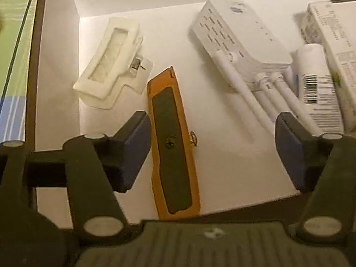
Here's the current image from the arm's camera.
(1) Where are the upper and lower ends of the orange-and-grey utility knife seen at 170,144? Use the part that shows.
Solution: 159,69 and 182,219
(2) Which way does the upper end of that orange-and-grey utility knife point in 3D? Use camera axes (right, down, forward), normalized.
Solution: (-0.14, -0.89, 0.43)
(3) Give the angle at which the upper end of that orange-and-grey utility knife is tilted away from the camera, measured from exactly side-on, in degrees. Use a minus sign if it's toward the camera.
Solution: 25
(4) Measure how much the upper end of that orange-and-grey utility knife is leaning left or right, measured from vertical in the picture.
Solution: left by 9 degrees
